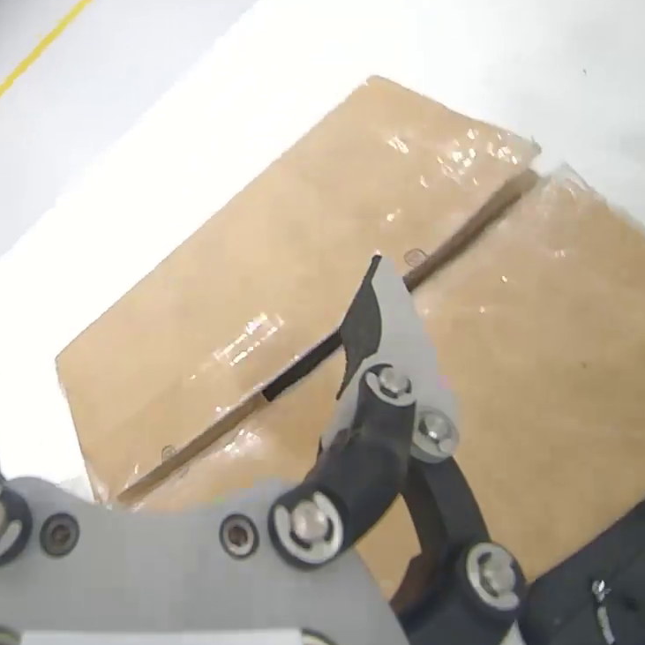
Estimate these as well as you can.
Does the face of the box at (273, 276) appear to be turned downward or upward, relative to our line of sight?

upward

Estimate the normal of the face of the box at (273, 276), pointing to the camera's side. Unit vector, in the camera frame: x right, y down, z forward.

x=-0.18, y=-0.21, z=-0.96

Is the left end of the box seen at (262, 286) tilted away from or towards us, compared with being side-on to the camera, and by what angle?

3° away from us

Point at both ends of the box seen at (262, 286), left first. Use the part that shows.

(68, 454) and (475, 93)

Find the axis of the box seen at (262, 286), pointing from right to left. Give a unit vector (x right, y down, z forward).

x=-0.74, y=0.67, z=-0.01

